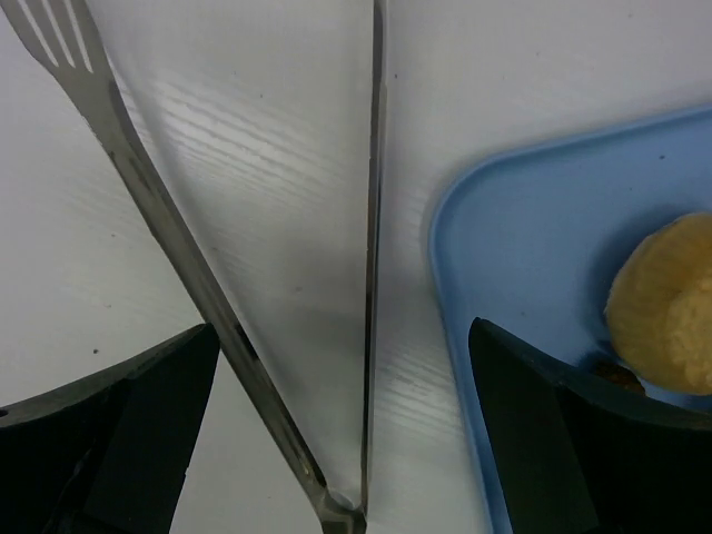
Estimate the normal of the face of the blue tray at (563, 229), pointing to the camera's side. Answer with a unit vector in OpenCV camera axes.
[-0.07, 0.20, -0.98]
